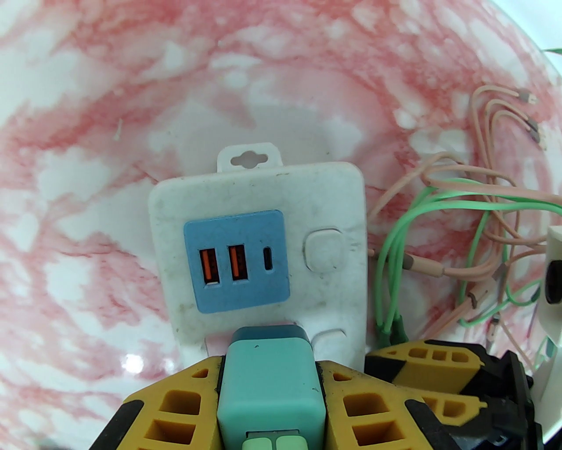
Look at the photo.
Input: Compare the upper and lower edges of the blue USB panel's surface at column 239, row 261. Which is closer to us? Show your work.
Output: Normal (right, down, forward): [0.21, 0.16, -0.97]
Result: the upper edge
